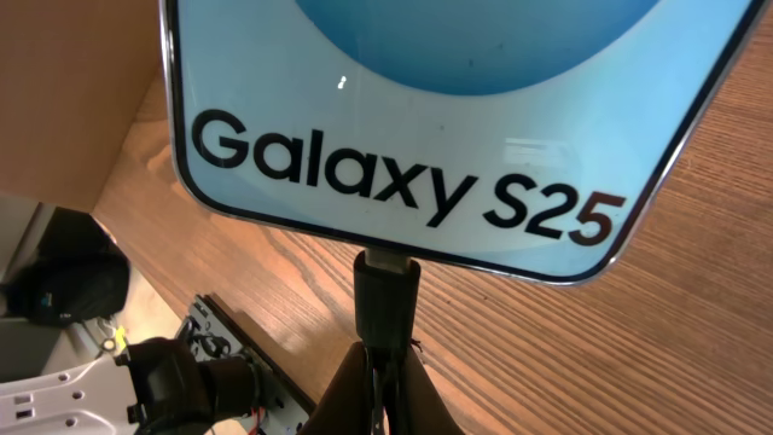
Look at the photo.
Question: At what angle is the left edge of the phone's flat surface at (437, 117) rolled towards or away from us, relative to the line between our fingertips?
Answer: 7 degrees away from us

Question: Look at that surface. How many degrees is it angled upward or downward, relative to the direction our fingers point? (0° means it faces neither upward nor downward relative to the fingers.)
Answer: 1 degree downward

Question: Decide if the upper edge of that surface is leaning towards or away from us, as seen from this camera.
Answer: towards us

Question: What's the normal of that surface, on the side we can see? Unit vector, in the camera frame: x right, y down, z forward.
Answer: (-0.12, 0.43, -0.90)

